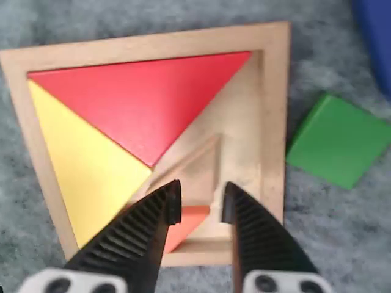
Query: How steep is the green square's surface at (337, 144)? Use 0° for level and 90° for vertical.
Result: 1°
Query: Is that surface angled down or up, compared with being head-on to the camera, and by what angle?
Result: 24° down
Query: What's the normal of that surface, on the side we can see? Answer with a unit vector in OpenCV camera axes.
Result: (-0.11, 0.39, -0.91)
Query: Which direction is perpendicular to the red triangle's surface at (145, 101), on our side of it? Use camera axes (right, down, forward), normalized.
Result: (-0.08, 0.37, -0.93)
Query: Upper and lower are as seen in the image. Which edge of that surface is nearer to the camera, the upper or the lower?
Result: Upper
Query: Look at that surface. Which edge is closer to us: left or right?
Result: Right
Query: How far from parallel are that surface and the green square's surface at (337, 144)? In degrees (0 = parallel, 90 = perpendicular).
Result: 2°
